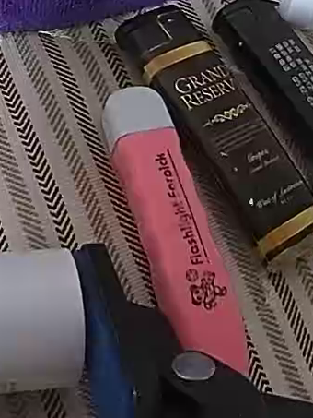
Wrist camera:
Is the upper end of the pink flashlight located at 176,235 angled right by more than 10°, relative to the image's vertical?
No.
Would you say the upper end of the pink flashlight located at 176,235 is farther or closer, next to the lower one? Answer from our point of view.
Farther.
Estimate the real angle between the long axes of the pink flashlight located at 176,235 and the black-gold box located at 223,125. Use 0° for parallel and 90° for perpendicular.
12°.
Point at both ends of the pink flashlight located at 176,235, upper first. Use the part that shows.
122,89 and 223,383
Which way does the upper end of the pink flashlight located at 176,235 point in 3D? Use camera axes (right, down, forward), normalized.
(-0.32, -0.90, 0.31)
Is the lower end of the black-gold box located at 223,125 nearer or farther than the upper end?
Nearer.
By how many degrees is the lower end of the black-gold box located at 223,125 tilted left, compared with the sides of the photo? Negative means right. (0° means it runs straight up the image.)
-34
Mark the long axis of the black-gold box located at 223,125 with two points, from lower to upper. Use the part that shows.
299,244 and 140,9
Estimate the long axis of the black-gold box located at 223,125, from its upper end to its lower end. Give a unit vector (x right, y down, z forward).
(0.50, 0.84, -0.20)
